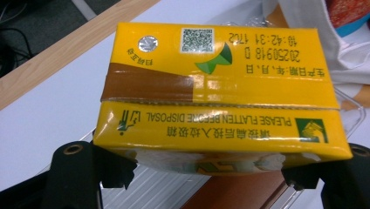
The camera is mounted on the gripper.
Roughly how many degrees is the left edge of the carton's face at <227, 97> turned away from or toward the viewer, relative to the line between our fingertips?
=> 1 degree away.
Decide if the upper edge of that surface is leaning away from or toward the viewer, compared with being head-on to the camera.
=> Away.
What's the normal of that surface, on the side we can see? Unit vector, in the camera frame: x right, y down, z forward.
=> [-0.02, -0.33, -0.94]
